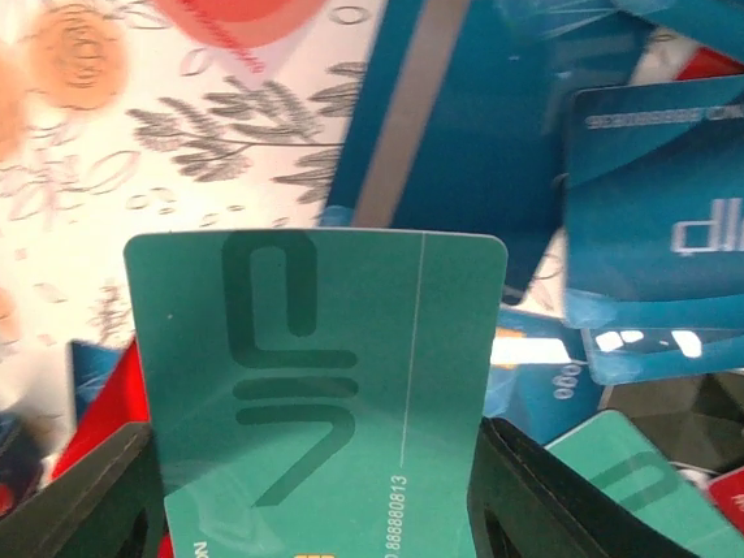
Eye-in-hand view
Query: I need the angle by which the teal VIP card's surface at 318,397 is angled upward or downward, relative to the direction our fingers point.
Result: 1 deg upward
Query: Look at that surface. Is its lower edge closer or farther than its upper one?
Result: Farther
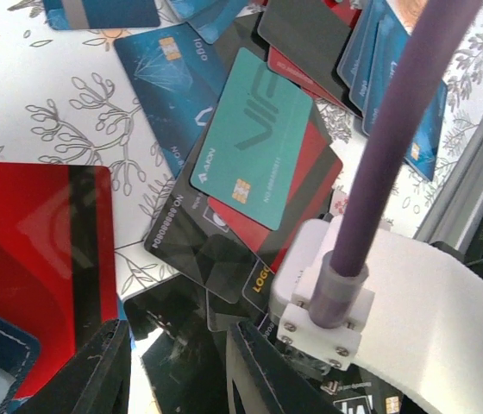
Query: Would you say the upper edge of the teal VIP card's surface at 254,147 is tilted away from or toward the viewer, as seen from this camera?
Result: Away from the viewer
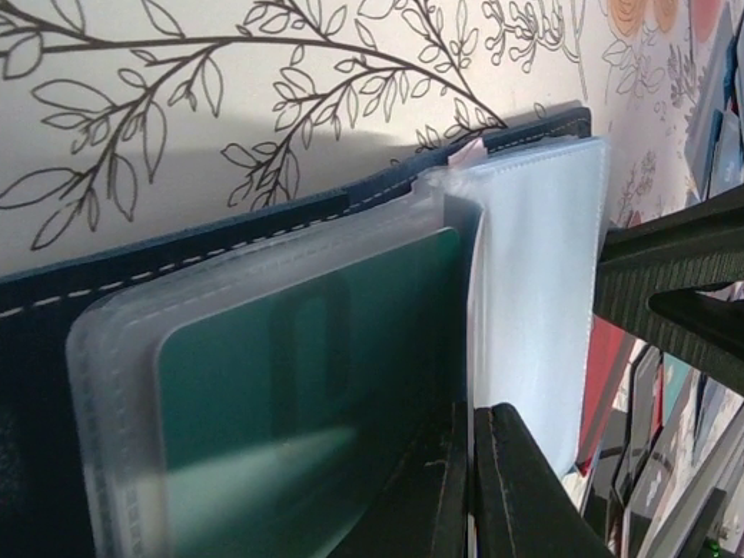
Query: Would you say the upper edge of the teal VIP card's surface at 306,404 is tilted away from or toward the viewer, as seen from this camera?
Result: Toward the viewer
